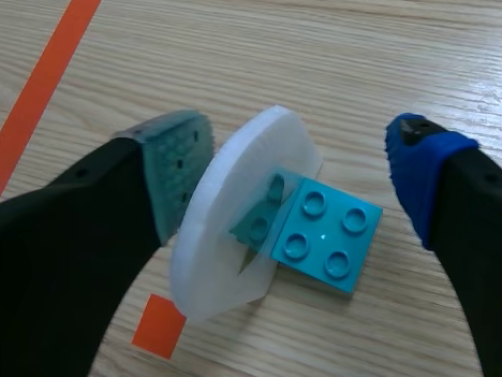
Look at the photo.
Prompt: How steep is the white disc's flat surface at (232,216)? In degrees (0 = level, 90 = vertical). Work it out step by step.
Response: Normal (right, down, forward): (0.83, 0.38, -0.41)
Up: (-0.33, -0.19, -0.92)
Result: 88 degrees.

